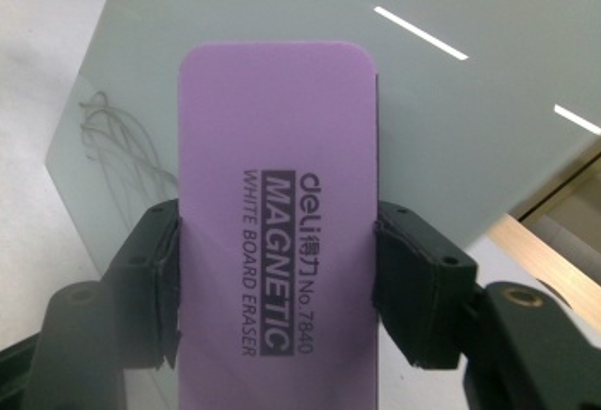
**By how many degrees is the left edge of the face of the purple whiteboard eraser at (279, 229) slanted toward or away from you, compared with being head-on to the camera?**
toward me by 1 degree

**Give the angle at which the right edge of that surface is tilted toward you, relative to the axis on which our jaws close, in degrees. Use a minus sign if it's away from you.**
5

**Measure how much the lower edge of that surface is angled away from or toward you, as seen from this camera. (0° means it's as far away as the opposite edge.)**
away from me by 5 degrees

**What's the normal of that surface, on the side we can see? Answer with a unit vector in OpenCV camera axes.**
x=0.08, y=0.03, z=-1.00

